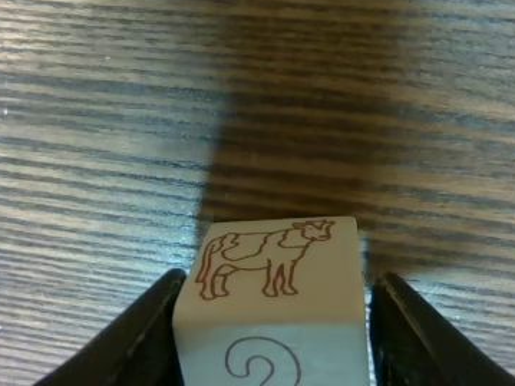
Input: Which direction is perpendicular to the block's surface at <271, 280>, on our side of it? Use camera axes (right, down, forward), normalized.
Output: [-0.13, -0.86, -0.50]
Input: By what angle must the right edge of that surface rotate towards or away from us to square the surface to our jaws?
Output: turn it away from us by 7°
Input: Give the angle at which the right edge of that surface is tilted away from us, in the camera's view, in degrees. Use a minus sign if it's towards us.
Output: -10
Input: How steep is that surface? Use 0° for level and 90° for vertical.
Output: 86°
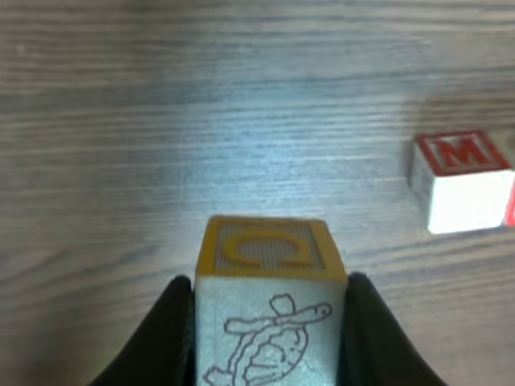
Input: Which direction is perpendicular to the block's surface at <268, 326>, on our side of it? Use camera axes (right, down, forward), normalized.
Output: [0.06, 0.30, -0.95]
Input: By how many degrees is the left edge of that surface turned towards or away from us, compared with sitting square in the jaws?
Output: towards us by 4°
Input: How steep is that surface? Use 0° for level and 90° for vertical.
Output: 23°
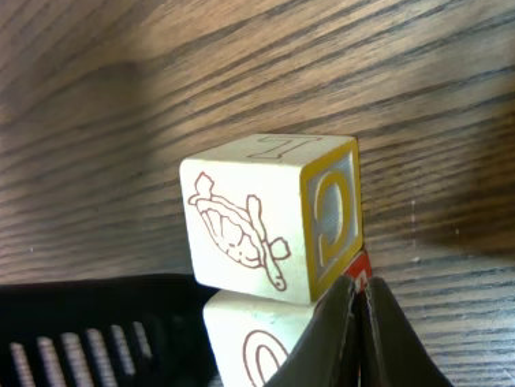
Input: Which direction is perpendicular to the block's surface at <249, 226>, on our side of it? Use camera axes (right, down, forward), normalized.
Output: [-0.52, 0.33, -0.79]
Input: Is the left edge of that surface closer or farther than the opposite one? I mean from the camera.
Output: farther
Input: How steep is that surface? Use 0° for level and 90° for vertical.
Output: 3°
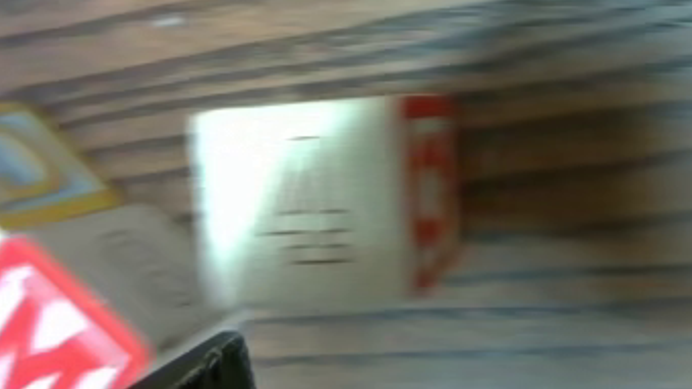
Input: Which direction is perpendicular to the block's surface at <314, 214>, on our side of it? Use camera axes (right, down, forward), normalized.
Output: [-0.32, 0.15, -0.94]
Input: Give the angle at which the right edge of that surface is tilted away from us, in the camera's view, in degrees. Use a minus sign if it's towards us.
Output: -21
